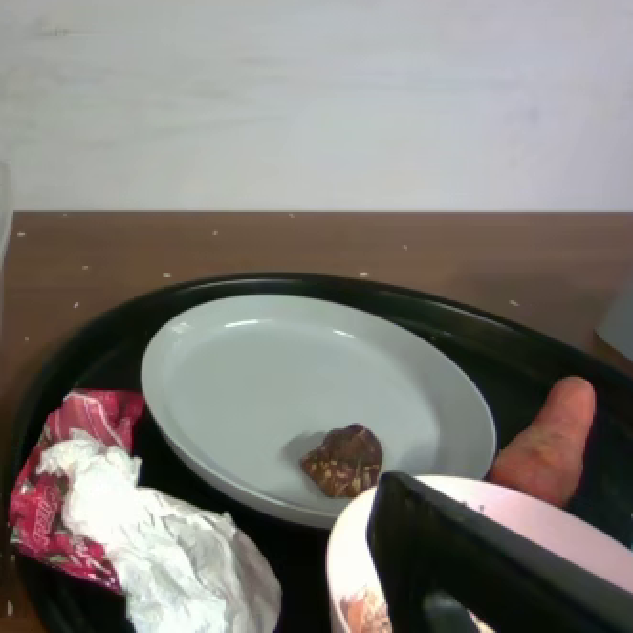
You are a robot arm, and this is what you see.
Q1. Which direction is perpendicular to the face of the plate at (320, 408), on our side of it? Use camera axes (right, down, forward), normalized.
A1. (0.18, -0.84, -0.52)

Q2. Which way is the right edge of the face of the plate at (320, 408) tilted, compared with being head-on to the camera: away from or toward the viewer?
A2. Away.

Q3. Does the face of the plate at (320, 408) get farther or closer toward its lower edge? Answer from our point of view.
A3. Closer.

